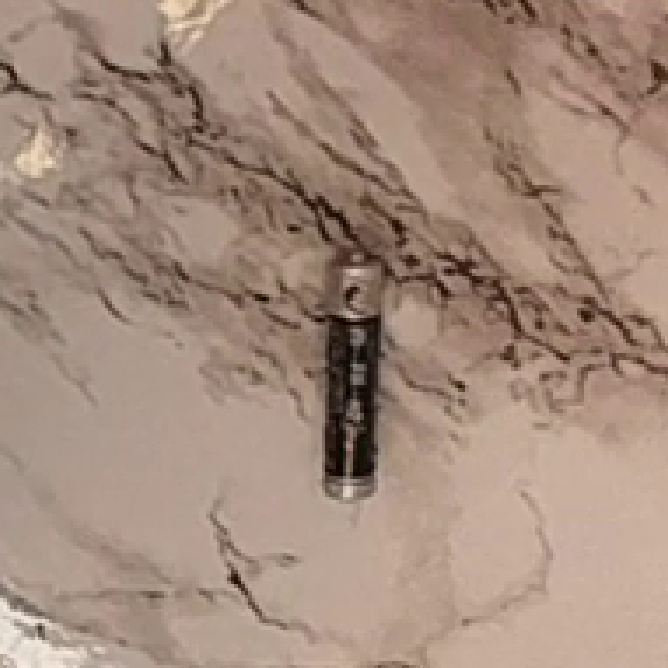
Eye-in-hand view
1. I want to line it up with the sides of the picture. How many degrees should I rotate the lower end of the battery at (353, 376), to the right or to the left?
turn it to the right by 2°
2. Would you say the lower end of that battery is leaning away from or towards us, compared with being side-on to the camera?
away from us
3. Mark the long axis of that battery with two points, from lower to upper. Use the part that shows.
(347, 498) and (355, 253)
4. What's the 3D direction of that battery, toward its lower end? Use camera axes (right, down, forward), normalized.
x=-0.01, y=0.98, z=0.21
